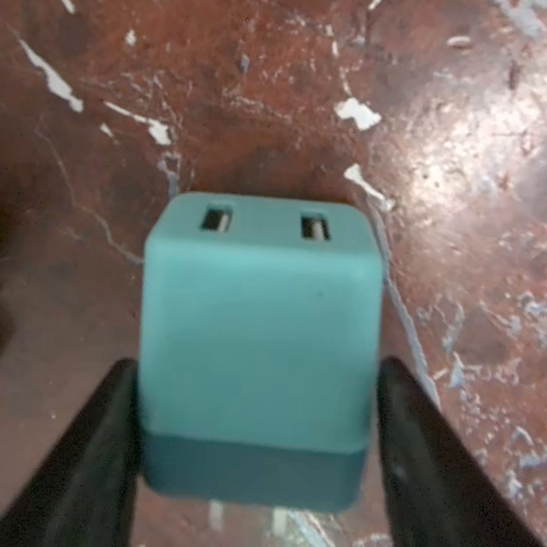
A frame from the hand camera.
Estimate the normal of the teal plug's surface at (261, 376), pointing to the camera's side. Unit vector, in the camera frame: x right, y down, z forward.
[0.00, 0.40, -0.92]
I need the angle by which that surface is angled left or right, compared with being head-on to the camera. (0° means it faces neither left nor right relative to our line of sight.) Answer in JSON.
{"direction": "left", "degrees": 2}
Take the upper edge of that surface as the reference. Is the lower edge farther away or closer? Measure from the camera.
farther away
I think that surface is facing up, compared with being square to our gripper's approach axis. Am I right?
yes
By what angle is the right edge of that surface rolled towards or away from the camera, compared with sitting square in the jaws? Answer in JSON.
{"direction": "towards", "degrees": 2}
